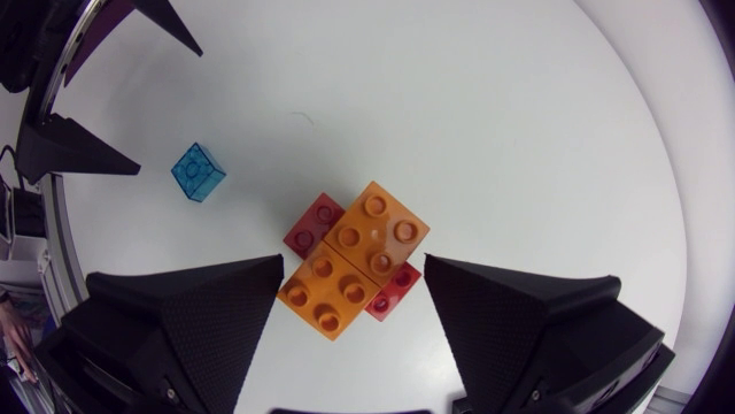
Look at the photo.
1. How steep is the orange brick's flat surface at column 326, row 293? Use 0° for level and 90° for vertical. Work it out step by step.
Normal (right, down, forward): [0.00, -0.13, -0.99]
Up: [0.07, -0.11, -0.99]
Result: 4 degrees
